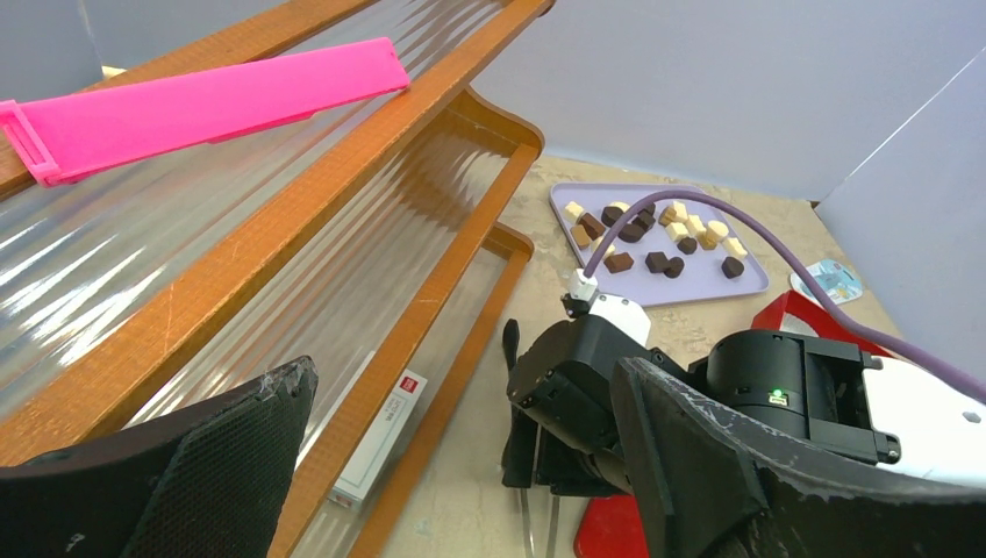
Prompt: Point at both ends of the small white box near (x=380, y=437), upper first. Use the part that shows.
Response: (x=416, y=374) and (x=342, y=506)

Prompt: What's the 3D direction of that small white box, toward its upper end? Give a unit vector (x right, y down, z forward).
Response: [0.34, -0.66, 0.67]

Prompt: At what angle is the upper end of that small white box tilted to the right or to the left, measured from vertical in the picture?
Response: 29° to the right

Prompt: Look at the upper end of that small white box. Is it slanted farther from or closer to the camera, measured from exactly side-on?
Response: Farther from the camera

